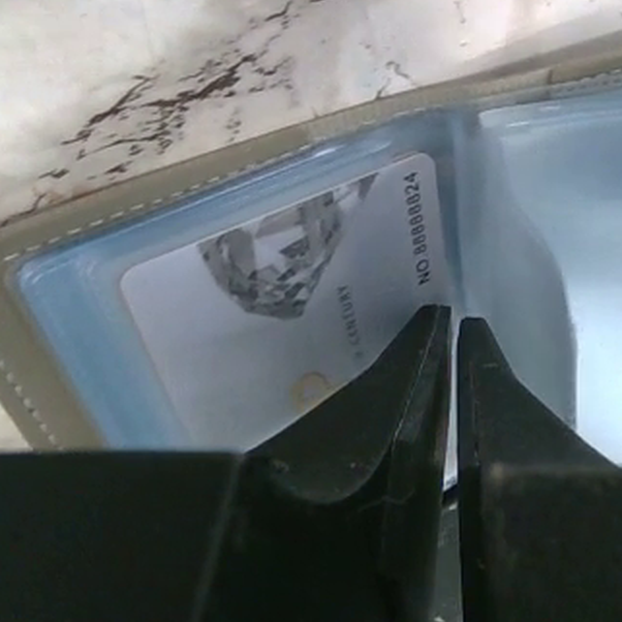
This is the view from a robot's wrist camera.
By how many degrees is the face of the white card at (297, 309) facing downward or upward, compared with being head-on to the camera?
downward by 27°
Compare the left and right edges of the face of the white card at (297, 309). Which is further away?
the right edge
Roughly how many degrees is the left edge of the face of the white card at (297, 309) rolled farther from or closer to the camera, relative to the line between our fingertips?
closer to the camera by 30°
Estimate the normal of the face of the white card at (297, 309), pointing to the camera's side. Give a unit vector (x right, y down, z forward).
[0.32, 0.44, -0.84]
